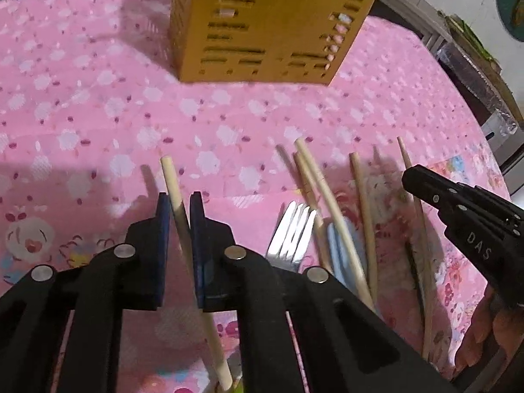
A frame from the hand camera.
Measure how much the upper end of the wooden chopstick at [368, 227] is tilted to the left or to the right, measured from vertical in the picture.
left by 8°

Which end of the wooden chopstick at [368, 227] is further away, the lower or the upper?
upper

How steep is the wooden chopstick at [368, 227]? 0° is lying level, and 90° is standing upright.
0°

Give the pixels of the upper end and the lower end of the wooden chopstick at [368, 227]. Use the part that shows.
[353, 152] and [373, 303]

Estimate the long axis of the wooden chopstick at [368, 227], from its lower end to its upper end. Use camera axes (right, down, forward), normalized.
x=-0.05, y=-0.92, z=0.39

